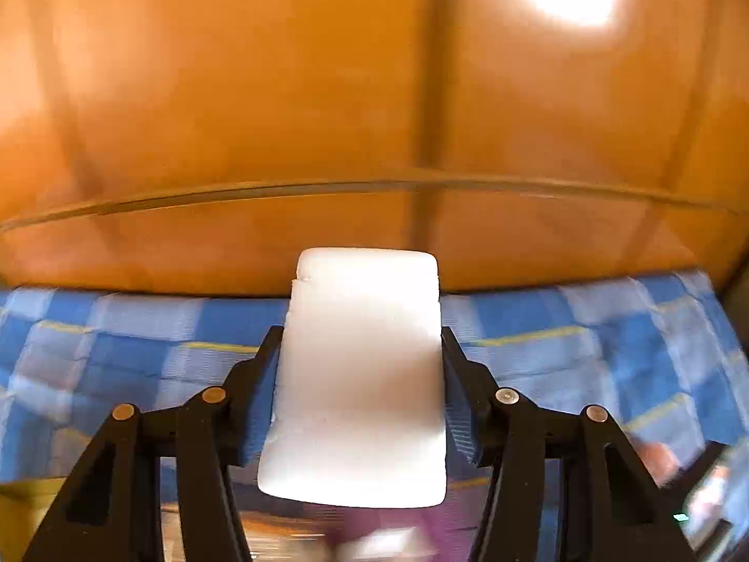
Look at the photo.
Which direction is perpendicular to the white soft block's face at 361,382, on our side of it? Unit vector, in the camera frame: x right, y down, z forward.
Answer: (0.04, -0.48, -0.88)
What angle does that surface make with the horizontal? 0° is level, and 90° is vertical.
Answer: 11 degrees
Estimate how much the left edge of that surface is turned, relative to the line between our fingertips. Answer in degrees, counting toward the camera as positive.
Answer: -1
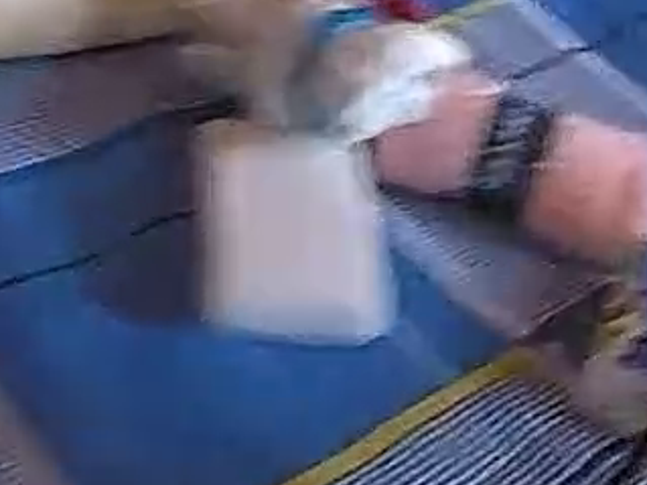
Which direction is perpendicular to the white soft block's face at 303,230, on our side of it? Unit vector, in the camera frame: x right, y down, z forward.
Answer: (0.31, -0.70, -0.64)
